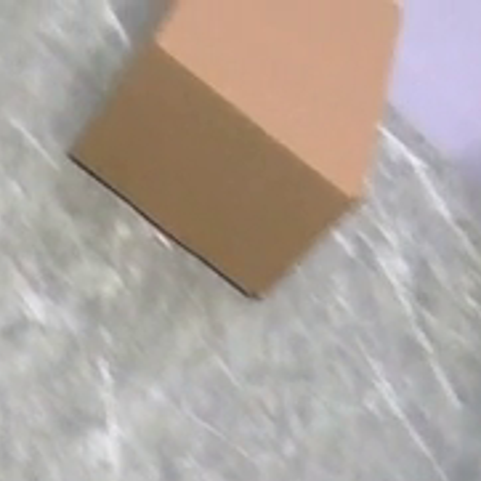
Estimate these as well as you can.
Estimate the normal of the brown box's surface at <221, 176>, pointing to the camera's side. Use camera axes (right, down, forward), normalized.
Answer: (-0.15, 0.49, -0.86)
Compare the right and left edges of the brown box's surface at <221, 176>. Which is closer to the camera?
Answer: The right edge
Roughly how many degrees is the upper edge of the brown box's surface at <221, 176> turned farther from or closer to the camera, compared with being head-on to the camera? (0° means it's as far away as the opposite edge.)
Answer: Closer to the camera by 27 degrees
